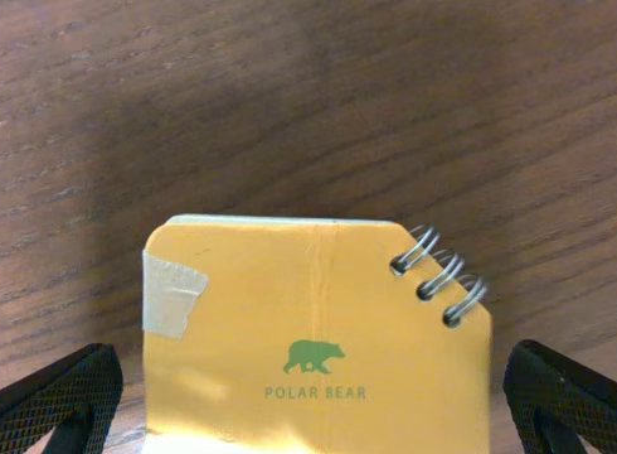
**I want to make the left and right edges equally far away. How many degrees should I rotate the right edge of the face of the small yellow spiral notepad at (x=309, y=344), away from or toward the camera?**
0 degrees

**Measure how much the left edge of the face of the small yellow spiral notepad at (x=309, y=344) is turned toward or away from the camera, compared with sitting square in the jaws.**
0 degrees

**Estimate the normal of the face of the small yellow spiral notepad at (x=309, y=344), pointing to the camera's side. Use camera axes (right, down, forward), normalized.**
[0.00, -0.04, -1.00]

